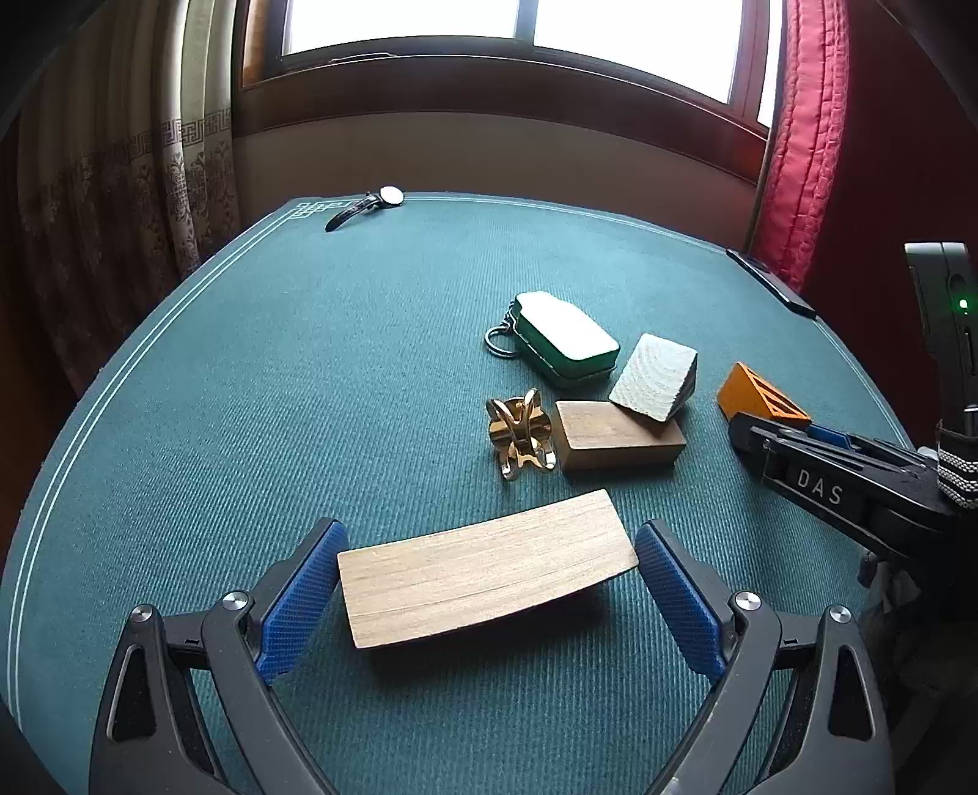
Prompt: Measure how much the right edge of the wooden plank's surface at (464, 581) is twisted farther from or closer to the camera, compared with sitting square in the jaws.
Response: 3 degrees farther

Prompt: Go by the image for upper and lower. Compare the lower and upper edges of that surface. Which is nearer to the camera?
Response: Lower

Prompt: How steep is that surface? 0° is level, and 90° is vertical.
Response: 3 degrees

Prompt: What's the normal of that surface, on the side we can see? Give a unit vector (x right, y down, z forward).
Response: [0.06, -0.67, -0.74]

